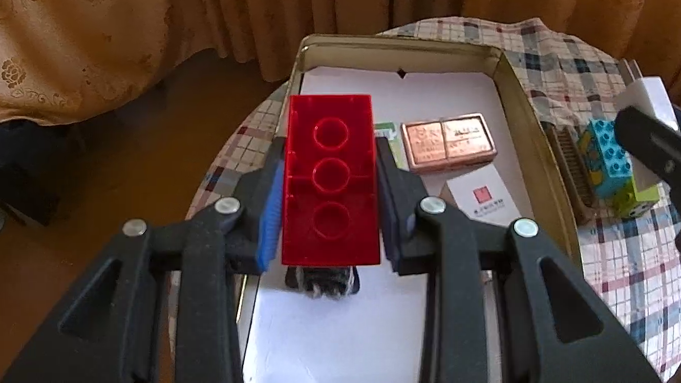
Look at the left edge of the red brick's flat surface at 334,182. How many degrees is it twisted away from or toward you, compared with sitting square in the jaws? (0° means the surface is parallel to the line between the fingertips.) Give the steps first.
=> Normal (right, down, forward): (-0.01, -0.16, -0.99)
Line between the fingertips: (1.00, -0.01, 0.05)
Result: 3 deg away from me
